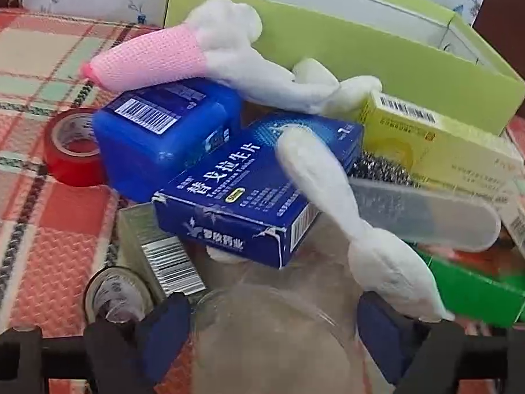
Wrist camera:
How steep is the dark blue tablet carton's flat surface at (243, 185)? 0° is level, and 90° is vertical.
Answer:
17°.
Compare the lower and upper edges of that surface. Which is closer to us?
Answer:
The lower edge.
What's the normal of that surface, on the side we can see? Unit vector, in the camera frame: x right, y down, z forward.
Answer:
[0.01, -0.81, -0.59]
